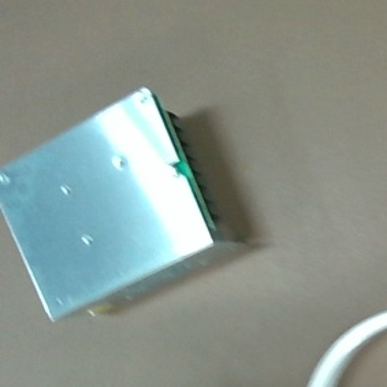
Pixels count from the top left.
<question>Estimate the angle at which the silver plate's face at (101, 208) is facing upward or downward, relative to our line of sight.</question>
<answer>up by 3 degrees</answer>
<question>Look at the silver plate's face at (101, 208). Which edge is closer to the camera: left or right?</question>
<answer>right</answer>
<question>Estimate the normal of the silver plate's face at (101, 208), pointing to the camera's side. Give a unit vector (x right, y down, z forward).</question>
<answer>[-0.57, -0.07, -0.82]</answer>
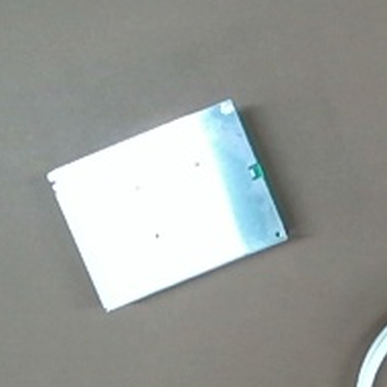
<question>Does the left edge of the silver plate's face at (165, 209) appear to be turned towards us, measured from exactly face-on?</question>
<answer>nope</answer>
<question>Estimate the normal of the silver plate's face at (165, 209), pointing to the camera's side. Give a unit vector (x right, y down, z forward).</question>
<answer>[-0.14, 0.04, -0.99]</answer>
